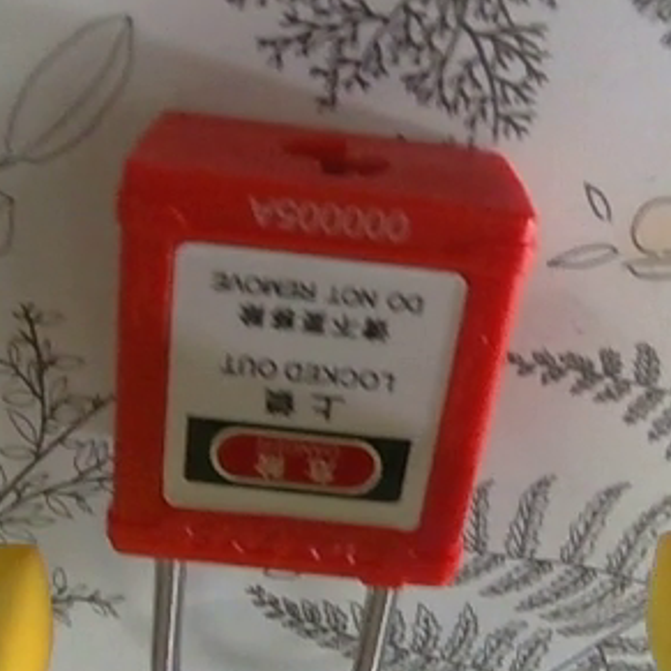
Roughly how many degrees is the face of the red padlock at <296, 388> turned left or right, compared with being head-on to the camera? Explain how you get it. Normal (right, down, forward): [0.00, 0.47, -0.88]
Result: 3 deg left
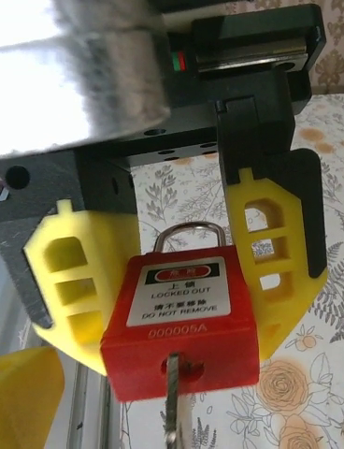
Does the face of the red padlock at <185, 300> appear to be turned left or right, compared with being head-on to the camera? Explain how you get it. Normal (right, down, forward): [-0.16, -0.89, -0.42]
Result: Left
